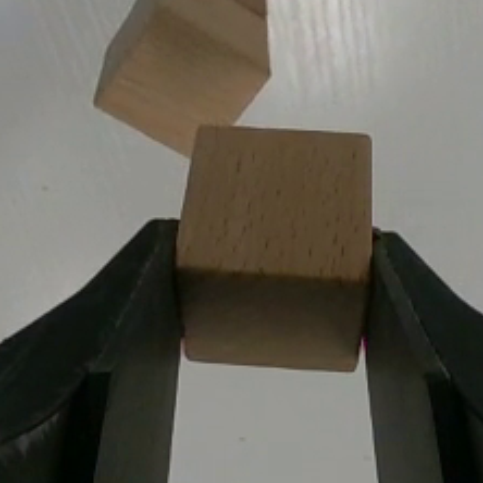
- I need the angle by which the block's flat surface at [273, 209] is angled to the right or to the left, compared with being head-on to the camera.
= To the right by 2°
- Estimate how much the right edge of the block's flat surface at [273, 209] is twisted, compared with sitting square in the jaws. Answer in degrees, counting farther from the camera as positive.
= 2
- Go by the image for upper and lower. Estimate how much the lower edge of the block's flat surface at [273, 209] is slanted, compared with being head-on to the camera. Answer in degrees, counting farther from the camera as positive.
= -32
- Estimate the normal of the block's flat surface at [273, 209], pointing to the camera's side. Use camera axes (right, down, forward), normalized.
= [0.00, -0.50, -0.87]
